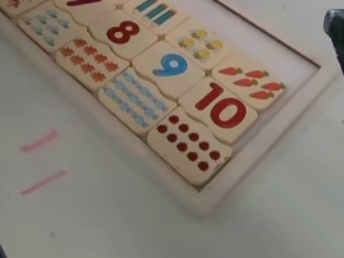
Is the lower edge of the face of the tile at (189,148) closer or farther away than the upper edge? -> closer
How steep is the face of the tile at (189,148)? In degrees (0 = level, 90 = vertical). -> 2 degrees
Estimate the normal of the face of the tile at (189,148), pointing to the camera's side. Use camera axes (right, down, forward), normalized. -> [0.13, -0.52, -0.85]
